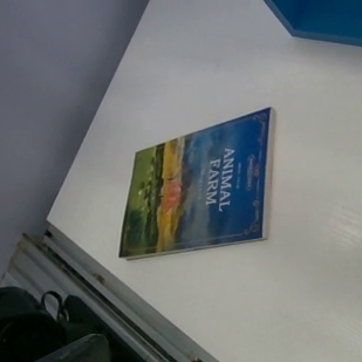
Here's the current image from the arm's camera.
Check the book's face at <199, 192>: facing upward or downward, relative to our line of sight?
Up
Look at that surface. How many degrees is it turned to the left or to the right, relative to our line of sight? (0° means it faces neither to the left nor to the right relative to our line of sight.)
Left by 44 degrees
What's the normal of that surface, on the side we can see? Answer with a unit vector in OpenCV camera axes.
[-0.67, -0.38, -0.64]
